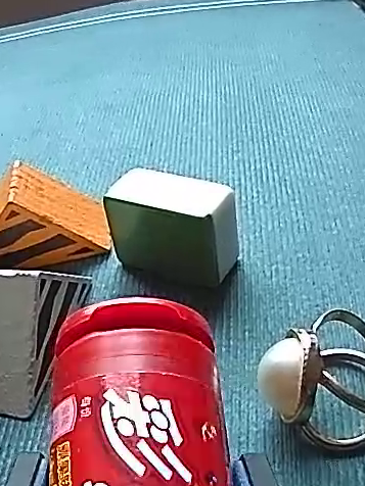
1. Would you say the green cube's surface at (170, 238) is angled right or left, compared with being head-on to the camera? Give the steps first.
Normal (right, down, forward): [-0.46, 0.57, -0.68]
Result: Left
